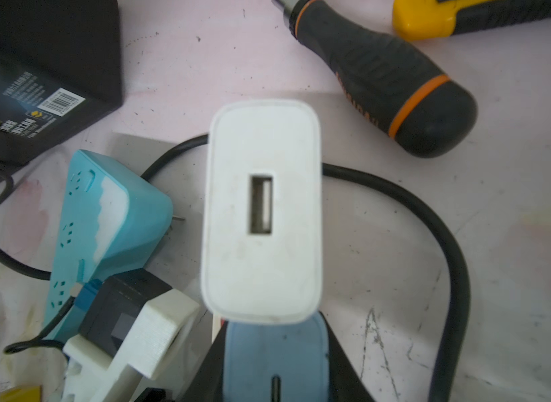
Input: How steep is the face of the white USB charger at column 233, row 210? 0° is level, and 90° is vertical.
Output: 19 degrees.
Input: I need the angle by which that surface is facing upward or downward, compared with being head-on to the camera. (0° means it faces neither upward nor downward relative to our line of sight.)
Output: Upward by 8 degrees.
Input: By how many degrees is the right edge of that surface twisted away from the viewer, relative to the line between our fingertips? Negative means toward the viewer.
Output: -4
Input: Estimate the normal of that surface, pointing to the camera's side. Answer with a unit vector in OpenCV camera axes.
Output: [-0.06, -0.17, -0.98]
